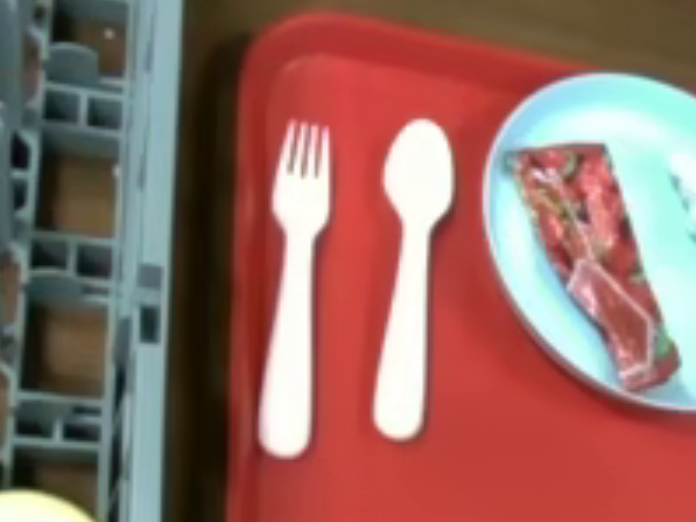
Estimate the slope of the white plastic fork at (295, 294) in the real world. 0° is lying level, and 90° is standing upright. 0 degrees.
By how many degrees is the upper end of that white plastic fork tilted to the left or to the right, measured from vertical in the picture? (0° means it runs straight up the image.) Right by 4 degrees.
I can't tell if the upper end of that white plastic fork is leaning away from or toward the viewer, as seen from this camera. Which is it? Away.
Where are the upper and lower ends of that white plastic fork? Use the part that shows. (307, 122) and (283, 457)
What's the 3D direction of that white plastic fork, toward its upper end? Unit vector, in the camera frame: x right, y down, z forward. [0.06, -0.87, 0.50]
